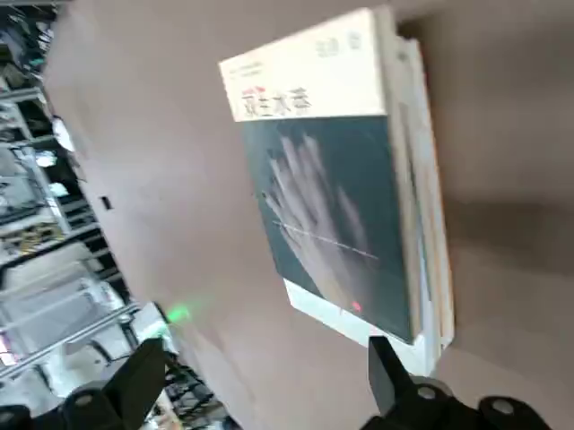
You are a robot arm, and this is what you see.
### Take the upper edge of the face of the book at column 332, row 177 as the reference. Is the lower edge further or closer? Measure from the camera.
further

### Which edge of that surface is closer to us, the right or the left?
right

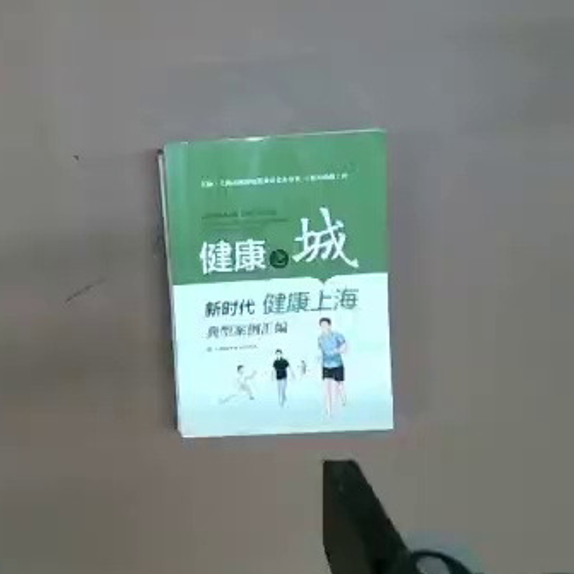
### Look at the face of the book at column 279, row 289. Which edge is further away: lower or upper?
lower

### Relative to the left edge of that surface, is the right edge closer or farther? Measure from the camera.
farther

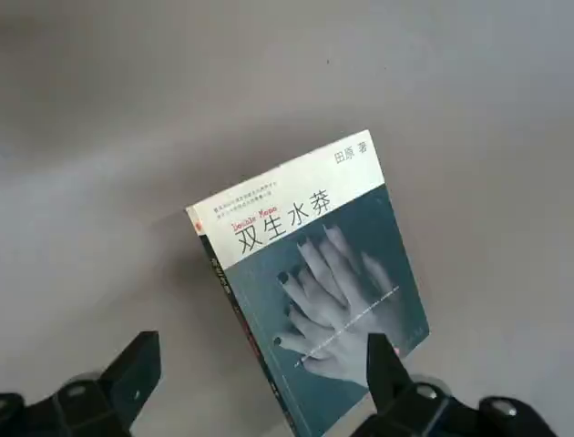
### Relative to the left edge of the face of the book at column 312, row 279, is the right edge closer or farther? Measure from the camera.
farther

